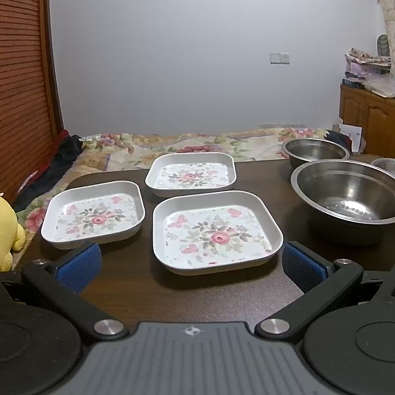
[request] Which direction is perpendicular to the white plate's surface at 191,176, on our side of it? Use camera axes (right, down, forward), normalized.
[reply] x=-0.06, y=-0.85, z=-0.52
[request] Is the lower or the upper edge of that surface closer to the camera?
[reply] Lower
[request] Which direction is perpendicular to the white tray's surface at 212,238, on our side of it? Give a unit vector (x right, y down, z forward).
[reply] x=-0.06, y=-0.87, z=-0.50
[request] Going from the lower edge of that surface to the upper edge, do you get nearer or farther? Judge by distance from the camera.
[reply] Farther
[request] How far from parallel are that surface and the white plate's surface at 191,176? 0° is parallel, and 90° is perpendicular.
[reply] 1 degree
